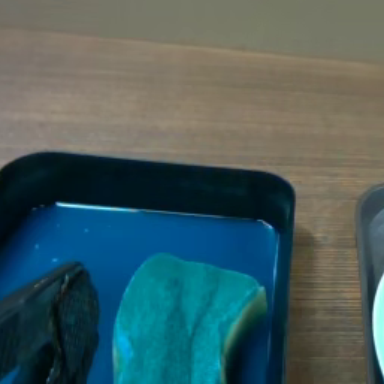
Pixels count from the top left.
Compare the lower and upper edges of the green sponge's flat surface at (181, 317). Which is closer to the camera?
The lower edge
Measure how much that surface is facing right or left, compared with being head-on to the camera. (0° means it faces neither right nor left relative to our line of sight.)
Left by 3 degrees
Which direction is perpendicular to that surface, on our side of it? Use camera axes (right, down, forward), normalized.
[-0.01, -0.73, -0.68]
